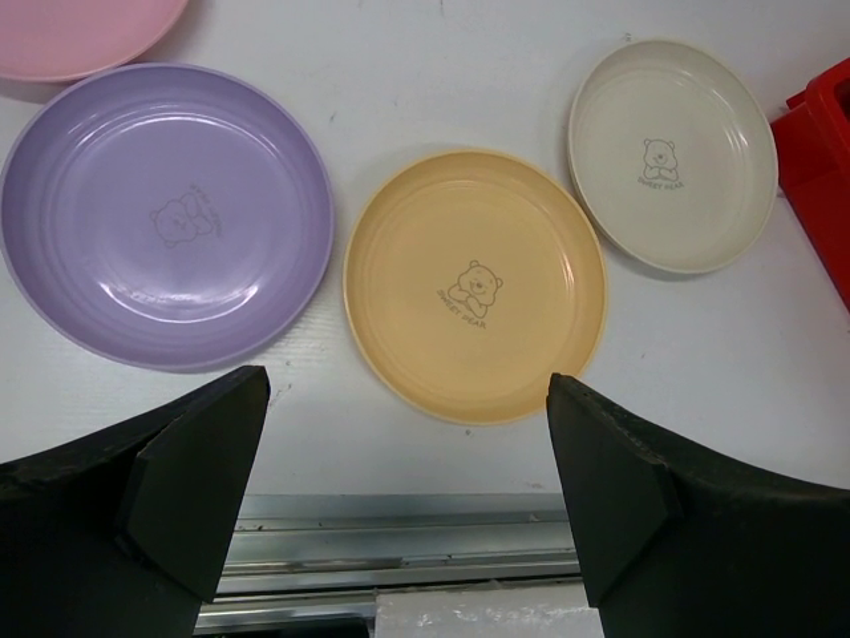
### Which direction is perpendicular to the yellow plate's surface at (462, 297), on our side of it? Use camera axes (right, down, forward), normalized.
(0.23, -0.09, -0.97)

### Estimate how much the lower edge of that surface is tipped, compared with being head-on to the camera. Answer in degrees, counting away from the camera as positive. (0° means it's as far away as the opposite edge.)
-8

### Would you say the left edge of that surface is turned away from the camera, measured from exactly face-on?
No

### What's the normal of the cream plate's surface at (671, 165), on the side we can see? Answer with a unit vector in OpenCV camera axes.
(0.22, -0.10, -0.97)

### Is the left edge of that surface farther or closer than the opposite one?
Closer

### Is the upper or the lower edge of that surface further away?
Upper

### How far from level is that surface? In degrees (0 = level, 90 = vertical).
1°

